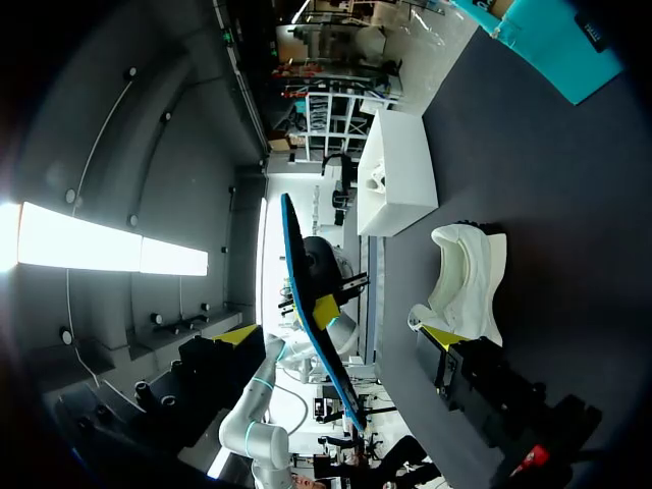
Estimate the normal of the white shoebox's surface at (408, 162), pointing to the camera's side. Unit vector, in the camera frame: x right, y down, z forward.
x=0.08, y=-0.17, z=-0.98
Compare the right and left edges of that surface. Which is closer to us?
the left edge
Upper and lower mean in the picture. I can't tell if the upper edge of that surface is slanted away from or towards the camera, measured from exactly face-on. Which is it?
away from the camera
